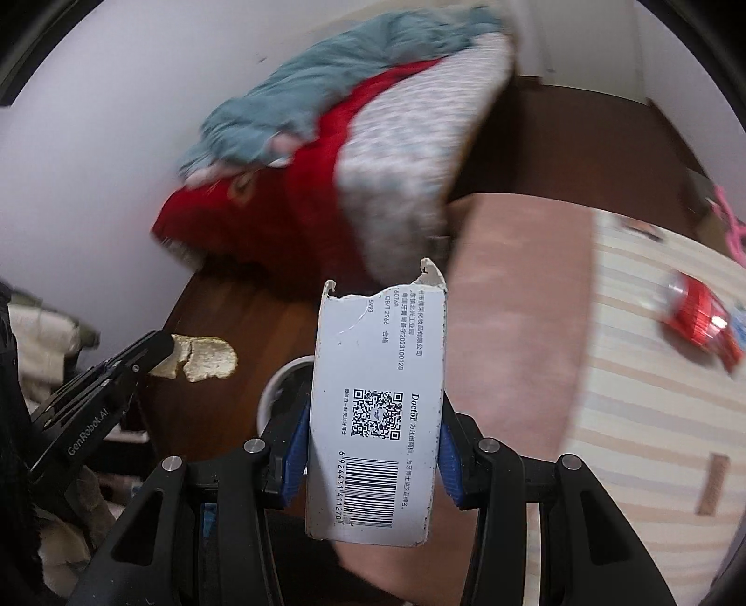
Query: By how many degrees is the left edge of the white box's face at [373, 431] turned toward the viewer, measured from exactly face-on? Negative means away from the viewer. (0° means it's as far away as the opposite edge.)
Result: -5
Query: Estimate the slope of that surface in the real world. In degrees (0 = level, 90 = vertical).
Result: 24°
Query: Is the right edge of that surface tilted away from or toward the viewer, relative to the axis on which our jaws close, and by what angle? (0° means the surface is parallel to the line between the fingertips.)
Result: 5° toward
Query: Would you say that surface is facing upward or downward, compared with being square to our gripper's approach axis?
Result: up
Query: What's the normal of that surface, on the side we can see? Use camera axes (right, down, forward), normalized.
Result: [-0.08, -0.31, -0.95]
